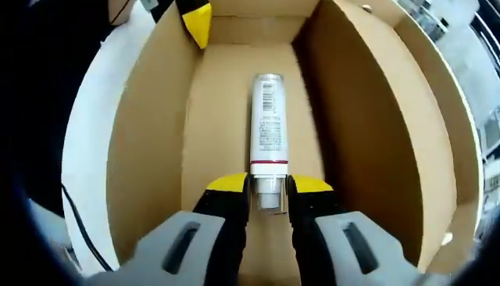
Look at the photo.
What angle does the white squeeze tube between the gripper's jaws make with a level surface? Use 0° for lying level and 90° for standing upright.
0 degrees
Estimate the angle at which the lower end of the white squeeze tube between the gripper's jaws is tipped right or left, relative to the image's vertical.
1 degree left
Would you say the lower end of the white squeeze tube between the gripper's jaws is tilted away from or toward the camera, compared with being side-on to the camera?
toward
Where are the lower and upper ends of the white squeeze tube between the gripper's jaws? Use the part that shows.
(x=267, y=209) and (x=270, y=73)
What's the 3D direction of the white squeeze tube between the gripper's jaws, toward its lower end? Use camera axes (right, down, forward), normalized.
[-0.06, 0.96, -0.26]
